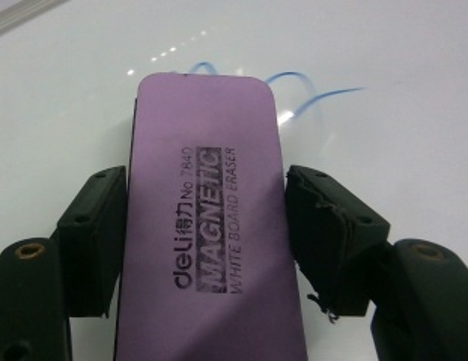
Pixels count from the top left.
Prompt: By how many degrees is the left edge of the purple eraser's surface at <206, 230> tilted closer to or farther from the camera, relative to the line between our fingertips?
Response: Closer by 2°

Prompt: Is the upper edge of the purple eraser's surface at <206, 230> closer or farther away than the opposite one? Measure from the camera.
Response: Farther away

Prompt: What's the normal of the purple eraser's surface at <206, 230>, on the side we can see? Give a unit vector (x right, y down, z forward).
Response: x=0.19, y=-0.41, z=-0.89

